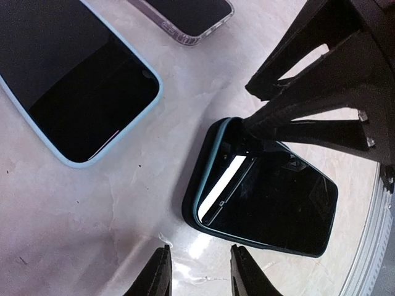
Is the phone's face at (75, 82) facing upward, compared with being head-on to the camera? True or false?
True

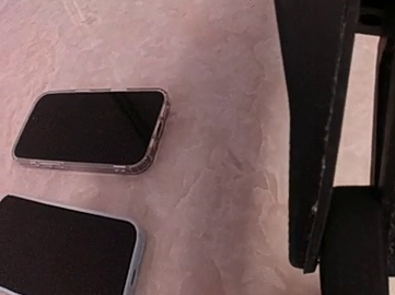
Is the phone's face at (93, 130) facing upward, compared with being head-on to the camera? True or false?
True

